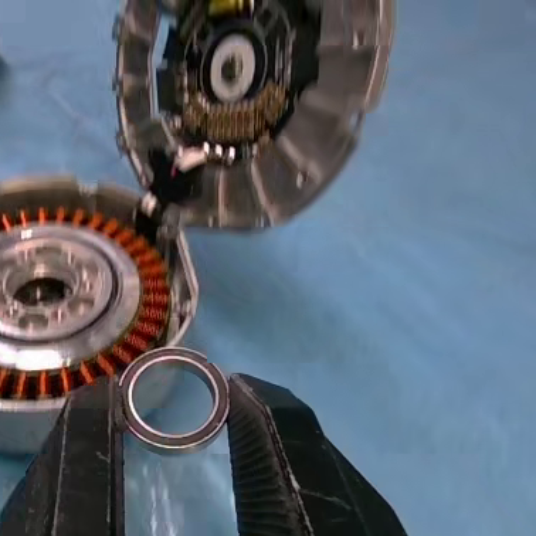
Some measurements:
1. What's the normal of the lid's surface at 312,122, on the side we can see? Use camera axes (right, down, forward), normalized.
(-0.63, -0.01, -0.77)
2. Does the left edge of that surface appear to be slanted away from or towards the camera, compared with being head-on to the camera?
Away.
